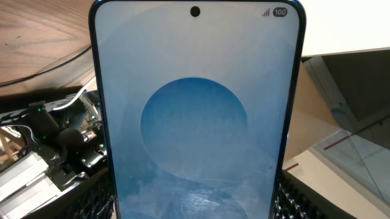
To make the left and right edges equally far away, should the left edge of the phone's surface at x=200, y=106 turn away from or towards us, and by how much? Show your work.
Normal (right, down, forward): [-0.03, 0.29, -0.96]
Result: 0°.

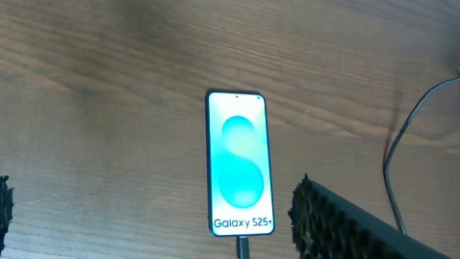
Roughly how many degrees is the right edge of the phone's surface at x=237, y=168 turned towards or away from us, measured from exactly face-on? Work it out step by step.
Normal (right, down, forward): [0.44, -0.12, -0.89]
Result: Away by 27°.

